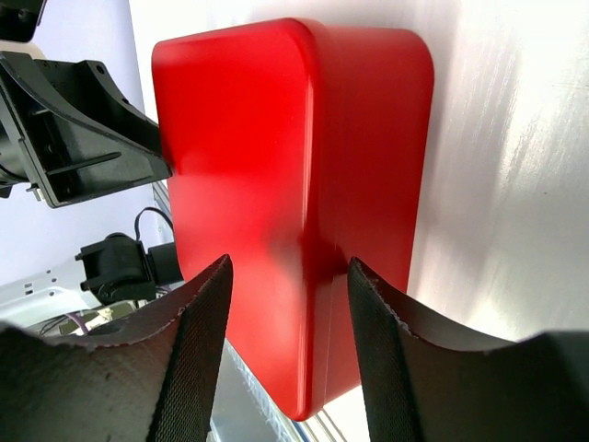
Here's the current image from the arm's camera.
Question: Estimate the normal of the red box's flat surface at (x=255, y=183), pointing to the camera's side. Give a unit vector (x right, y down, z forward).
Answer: x=-0.82, y=0.22, z=-0.53

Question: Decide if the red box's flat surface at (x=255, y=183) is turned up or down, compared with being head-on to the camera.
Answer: down

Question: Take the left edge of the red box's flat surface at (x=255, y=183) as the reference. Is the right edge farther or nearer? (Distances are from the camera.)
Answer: nearer

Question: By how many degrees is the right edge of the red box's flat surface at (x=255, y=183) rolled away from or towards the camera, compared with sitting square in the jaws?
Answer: 54 degrees towards

